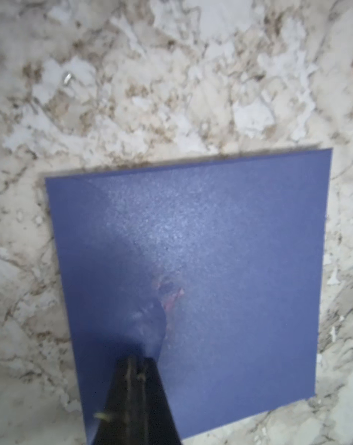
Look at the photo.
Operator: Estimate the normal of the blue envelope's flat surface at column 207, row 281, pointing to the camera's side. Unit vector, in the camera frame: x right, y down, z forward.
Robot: [0.39, 0.15, -0.91]
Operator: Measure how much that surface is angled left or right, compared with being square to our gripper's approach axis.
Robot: Right by 13°.
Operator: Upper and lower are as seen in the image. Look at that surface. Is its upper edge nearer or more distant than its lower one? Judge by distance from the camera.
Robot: Nearer.
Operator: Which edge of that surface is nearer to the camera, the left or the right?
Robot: Left.
